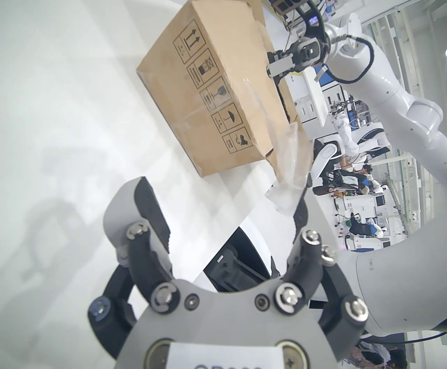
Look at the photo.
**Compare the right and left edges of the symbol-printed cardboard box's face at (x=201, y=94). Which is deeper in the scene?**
left

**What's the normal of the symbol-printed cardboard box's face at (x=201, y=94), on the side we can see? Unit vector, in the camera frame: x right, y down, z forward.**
x=-0.49, y=0.53, z=-0.69

